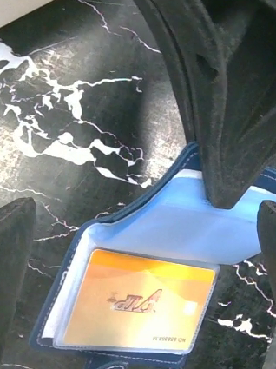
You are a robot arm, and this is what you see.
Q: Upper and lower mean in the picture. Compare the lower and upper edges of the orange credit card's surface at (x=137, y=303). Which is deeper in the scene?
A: Lower.
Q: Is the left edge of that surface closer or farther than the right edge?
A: Closer.
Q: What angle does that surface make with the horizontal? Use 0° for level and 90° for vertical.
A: 21 deg.
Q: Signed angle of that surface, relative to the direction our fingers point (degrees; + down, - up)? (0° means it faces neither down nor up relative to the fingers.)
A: -33
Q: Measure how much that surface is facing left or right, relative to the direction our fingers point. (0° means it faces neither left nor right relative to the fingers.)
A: 18 deg right.
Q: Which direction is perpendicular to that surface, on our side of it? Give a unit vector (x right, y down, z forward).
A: x=0.24, y=0.34, z=-0.91
